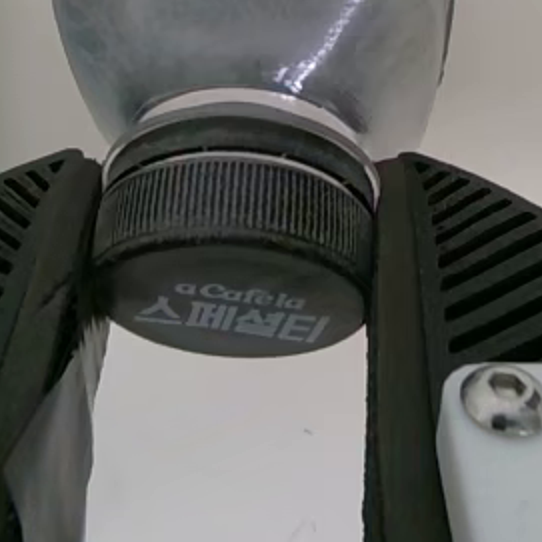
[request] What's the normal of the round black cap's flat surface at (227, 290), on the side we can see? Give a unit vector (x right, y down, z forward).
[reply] x=-0.06, y=0.82, z=-0.57
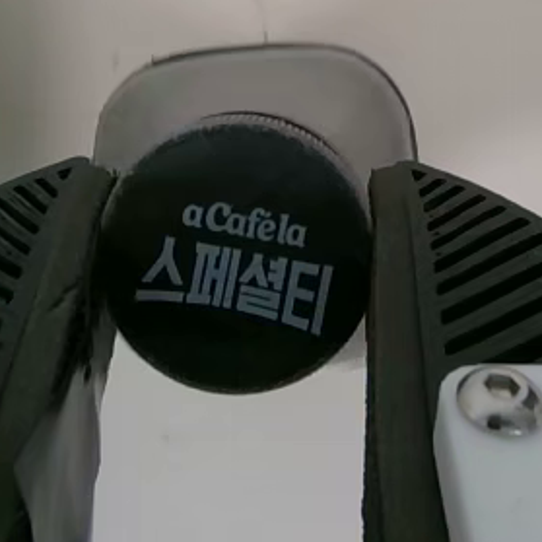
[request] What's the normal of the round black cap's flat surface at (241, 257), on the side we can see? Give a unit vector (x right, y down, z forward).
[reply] x=-0.08, y=0.15, z=-0.99
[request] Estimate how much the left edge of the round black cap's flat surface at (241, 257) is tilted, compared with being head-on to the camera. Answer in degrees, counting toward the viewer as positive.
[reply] -7
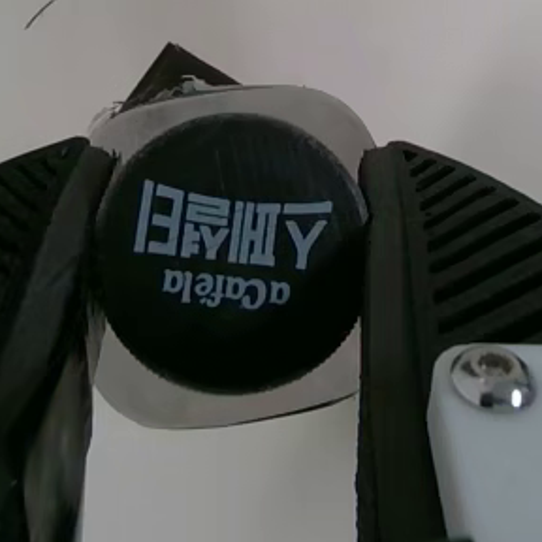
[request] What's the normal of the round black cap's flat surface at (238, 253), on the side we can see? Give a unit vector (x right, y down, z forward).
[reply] x=0.05, y=0.07, z=-1.00
